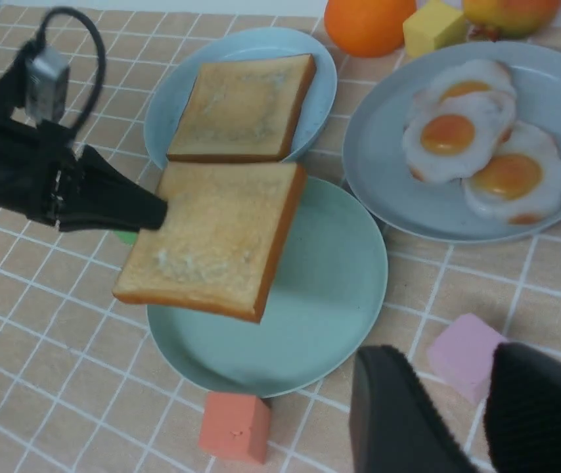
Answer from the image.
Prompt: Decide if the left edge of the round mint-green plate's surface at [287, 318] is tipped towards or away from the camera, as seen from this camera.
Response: away

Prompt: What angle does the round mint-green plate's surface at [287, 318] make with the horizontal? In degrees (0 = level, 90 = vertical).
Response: 1°

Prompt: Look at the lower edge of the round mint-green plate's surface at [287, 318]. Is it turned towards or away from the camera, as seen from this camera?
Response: towards

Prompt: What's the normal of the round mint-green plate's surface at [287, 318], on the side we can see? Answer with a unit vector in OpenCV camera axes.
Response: [-0.27, -0.52, -0.81]

